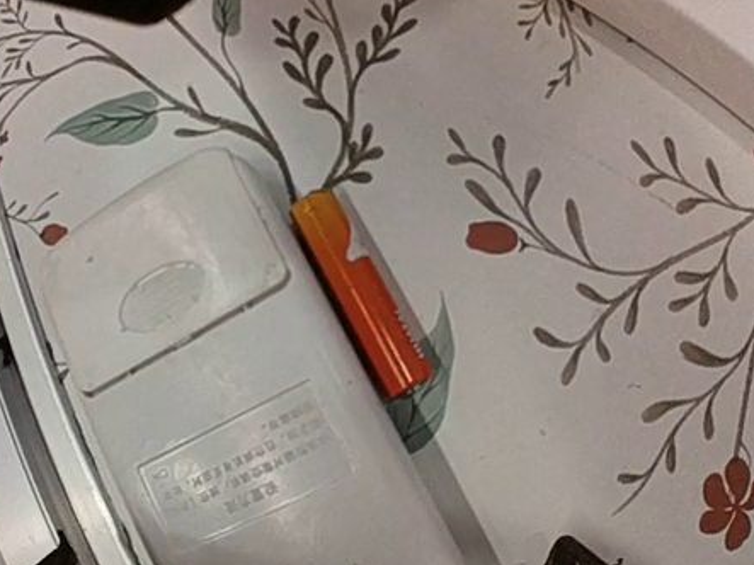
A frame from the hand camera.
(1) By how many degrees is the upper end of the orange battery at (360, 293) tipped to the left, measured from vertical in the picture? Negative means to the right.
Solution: 27
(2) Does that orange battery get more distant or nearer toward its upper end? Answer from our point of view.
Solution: More distant.
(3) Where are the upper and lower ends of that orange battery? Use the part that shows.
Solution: (309, 195) and (410, 391)
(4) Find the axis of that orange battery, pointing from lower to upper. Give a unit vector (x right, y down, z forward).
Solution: x=-0.46, y=-0.86, z=0.21
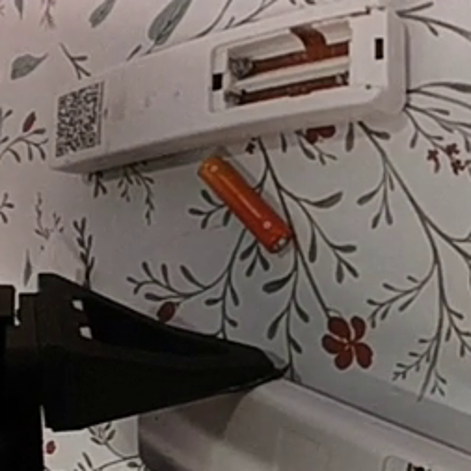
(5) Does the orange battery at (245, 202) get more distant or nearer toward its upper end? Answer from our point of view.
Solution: More distant.
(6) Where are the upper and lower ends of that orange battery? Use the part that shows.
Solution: (204, 160) and (285, 245)
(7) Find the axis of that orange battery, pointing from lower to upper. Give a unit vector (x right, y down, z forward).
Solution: x=-0.59, y=-0.65, z=0.48
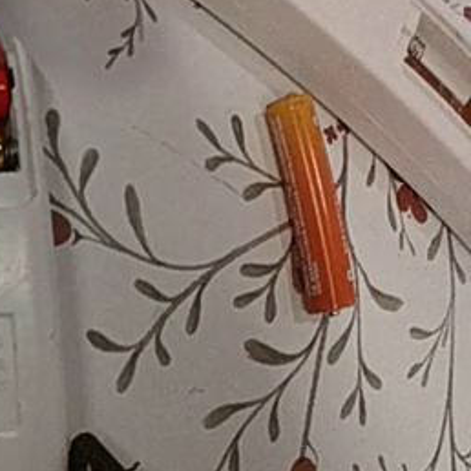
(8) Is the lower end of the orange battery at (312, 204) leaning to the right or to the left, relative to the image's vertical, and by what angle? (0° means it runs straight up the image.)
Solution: 13° right.
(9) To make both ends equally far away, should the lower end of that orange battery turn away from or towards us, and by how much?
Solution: Turn it 7° away from us.
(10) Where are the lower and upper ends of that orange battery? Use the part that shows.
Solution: (333, 313) and (284, 97)
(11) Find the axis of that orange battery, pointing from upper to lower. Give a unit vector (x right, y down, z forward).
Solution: x=0.21, y=0.97, z=-0.10
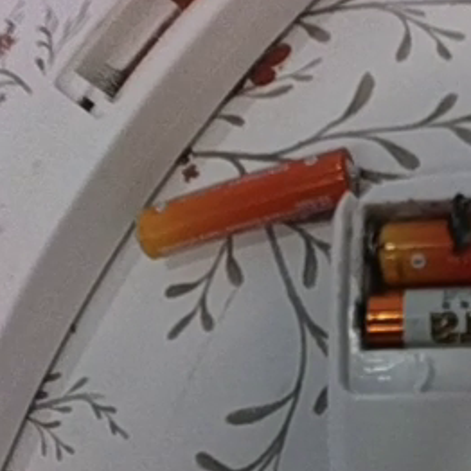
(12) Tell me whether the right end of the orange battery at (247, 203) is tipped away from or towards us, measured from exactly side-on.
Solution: Towards.
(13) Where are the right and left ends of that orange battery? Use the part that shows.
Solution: (357, 175) and (138, 237)
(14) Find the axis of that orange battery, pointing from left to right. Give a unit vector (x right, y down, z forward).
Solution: x=0.88, y=-0.22, z=-0.42
